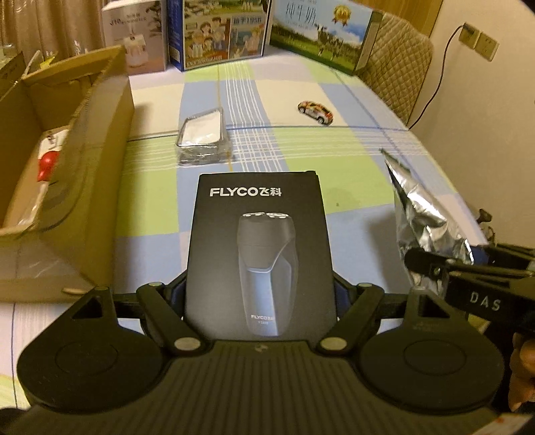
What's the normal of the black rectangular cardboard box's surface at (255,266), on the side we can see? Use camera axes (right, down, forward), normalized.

[0.04, -0.49, -0.87]

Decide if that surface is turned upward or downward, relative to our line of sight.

upward

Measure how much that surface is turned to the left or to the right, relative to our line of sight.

0 degrees

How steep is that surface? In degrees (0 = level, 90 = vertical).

7 degrees

